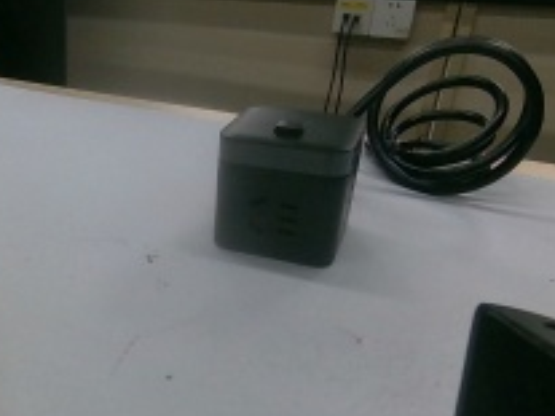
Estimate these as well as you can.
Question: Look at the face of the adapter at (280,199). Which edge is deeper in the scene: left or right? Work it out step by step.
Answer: Normal (right, down, forward): [-0.20, 0.35, -0.91]
Result: left

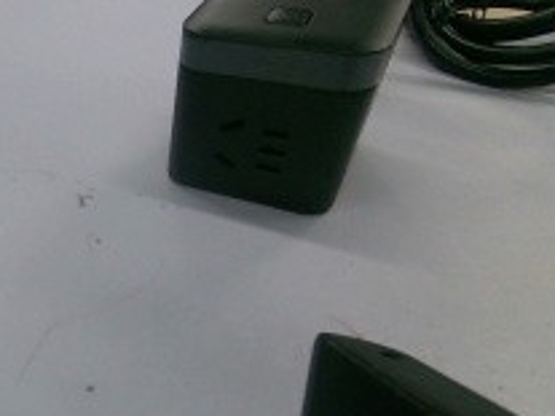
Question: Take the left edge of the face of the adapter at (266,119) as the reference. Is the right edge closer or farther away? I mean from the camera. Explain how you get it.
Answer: Normal (right, down, forward): [-0.21, 0.52, -0.83]
Result: closer

